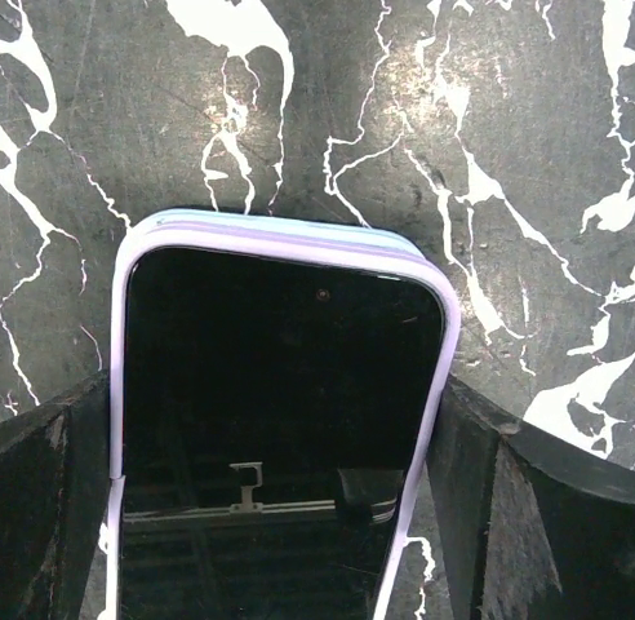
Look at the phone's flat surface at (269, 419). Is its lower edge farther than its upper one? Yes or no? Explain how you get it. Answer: Normal (right, down, forward): [0.05, 0.34, -0.94]
Result: yes
